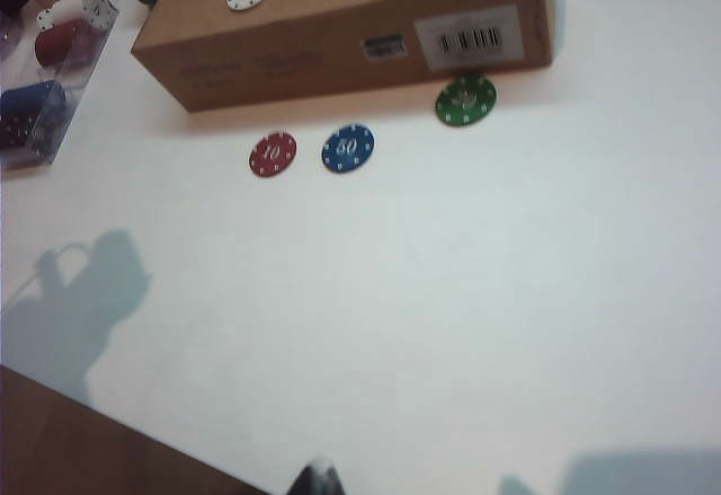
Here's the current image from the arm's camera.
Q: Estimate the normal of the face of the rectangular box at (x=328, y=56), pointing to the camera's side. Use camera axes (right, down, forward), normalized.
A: x=-0.21, y=0.88, z=-0.43
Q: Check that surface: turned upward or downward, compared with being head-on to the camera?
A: Downward.
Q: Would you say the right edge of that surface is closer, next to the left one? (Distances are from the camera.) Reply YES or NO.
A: YES
